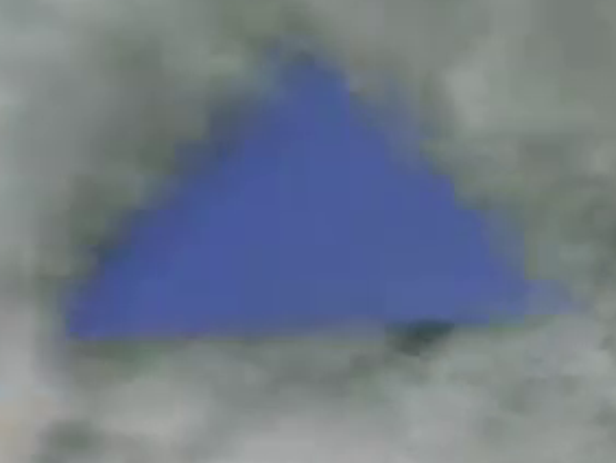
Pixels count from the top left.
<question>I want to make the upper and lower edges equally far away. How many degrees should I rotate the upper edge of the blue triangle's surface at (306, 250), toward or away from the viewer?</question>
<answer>turn it away from the viewer by 15 deg</answer>
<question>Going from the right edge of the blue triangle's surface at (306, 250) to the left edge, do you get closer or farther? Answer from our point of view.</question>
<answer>closer</answer>
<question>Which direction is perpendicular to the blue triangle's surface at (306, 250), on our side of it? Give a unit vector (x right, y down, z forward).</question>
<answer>x=0.27, y=0.23, z=-0.94</answer>
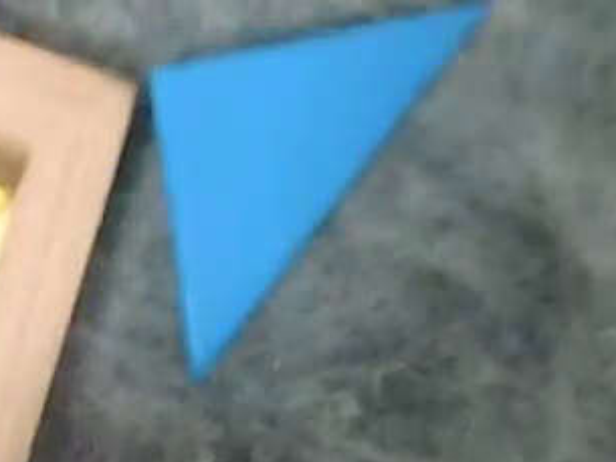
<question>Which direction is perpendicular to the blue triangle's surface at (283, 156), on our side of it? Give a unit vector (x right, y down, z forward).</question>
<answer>x=0.16, y=0.01, z=-0.99</answer>
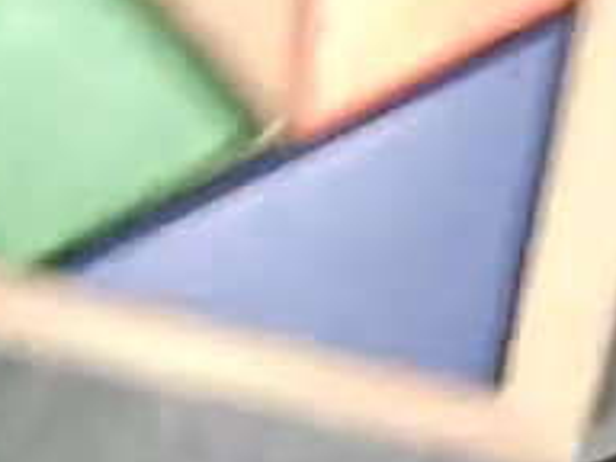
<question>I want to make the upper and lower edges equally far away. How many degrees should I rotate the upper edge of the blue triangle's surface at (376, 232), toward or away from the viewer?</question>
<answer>turn it away from the viewer by 33 deg</answer>
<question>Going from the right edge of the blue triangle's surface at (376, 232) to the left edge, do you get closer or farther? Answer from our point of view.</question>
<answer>farther</answer>
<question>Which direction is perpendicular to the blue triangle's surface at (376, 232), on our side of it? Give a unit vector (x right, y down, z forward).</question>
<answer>x=-0.29, y=0.52, z=-0.80</answer>
